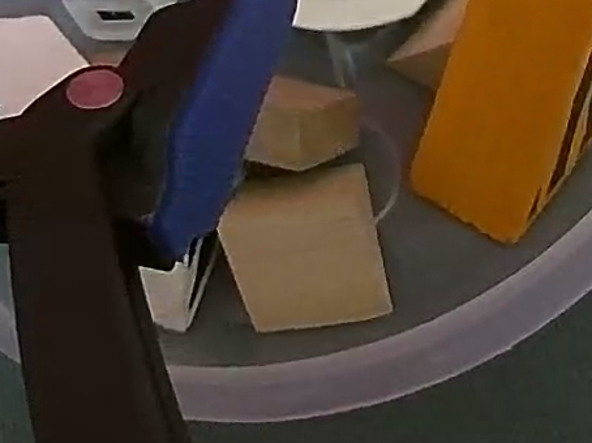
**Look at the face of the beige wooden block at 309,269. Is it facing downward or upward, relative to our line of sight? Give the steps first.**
Normal (right, down, forward): (-0.15, 0.33, -0.93)
Result: down

